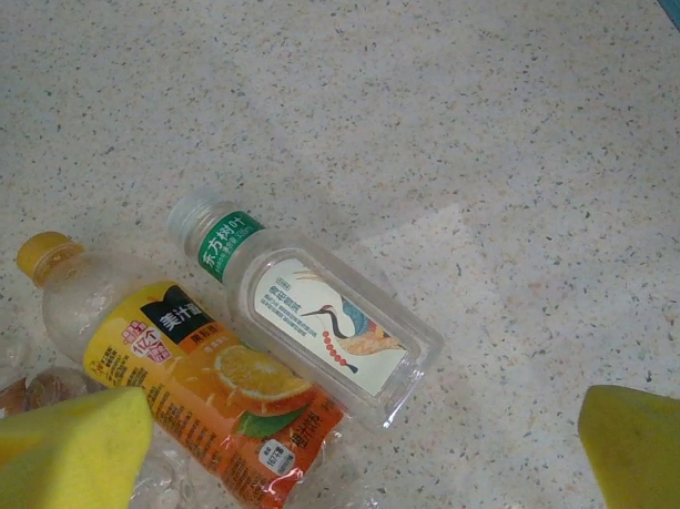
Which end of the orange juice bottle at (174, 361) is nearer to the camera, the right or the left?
The right end
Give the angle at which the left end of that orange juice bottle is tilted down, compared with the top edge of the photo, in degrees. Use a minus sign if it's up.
-39
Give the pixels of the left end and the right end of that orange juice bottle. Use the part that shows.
(28, 240) and (308, 469)
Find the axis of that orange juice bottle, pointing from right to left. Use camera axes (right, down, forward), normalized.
[-0.81, -0.54, 0.23]
